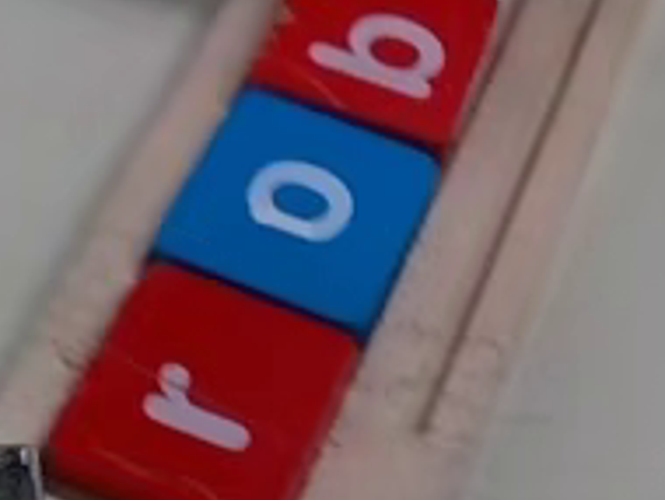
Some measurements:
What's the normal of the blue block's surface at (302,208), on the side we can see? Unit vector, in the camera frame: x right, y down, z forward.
[0.11, -0.54, -0.84]
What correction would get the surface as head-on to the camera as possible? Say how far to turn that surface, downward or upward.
turn it 34 degrees downward
